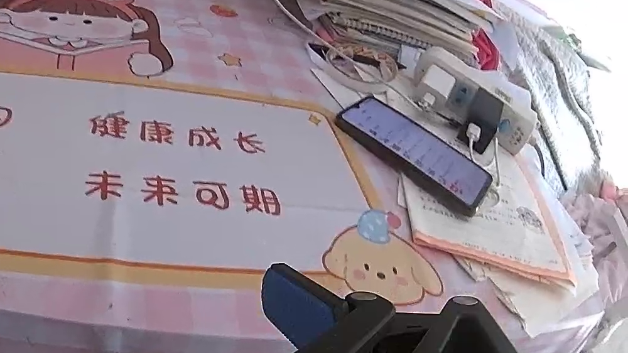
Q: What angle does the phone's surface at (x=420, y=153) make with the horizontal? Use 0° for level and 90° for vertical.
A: 7°.
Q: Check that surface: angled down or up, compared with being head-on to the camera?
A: Up.
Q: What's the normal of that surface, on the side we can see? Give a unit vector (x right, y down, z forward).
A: x=0.28, y=-0.75, z=-0.60
